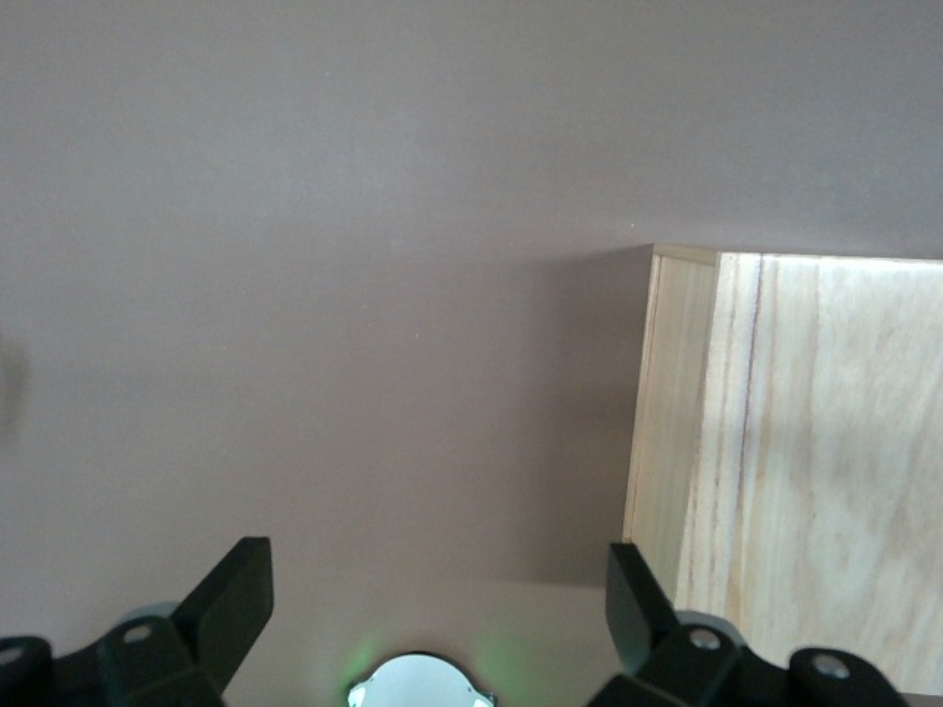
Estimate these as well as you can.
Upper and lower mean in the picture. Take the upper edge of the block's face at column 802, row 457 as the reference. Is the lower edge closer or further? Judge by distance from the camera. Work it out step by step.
Normal (right, down, forward): x=-0.07, y=0.21, z=-0.97
Result: further
